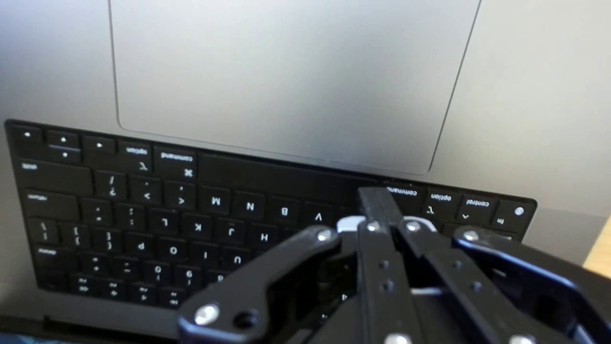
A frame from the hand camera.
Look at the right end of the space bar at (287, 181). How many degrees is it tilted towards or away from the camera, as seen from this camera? 3 degrees towards
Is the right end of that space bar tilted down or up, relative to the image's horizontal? Down
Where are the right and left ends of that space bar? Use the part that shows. (375, 195) and (197, 166)
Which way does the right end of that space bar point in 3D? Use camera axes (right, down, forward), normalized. (0.99, 0.16, 0.01)
